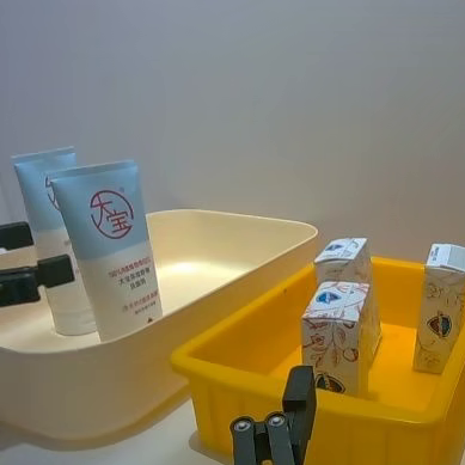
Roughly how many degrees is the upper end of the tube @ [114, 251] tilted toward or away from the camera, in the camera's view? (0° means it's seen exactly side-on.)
20 degrees toward
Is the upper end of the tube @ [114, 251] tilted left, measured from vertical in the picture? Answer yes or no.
yes
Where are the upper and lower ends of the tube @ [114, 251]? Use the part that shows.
[94, 163] and [133, 335]
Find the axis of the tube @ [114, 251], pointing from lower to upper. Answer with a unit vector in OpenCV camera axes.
[-0.08, -0.94, -0.32]
